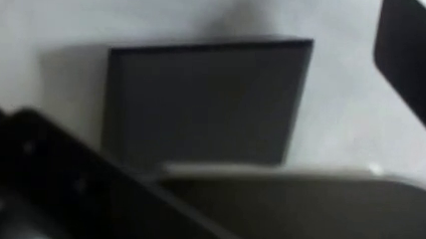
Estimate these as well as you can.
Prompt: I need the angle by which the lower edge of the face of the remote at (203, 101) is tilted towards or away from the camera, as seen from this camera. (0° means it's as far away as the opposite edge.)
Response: 28 degrees away from the camera.

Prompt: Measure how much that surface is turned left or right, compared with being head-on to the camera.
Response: 15 degrees right.

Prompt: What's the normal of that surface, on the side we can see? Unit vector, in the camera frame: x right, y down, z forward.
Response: [0.24, 0.48, -0.85]

